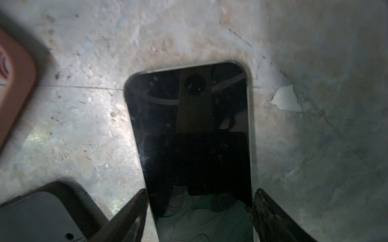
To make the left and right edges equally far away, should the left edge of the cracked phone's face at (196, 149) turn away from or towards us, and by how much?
Turn it towards us by 1 degree.
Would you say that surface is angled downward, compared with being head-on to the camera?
Yes.
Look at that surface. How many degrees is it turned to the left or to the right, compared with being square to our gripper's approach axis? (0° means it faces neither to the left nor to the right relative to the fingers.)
Left by 1 degree.
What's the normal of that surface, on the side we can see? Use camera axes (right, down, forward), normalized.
(-0.04, 0.24, -0.97)
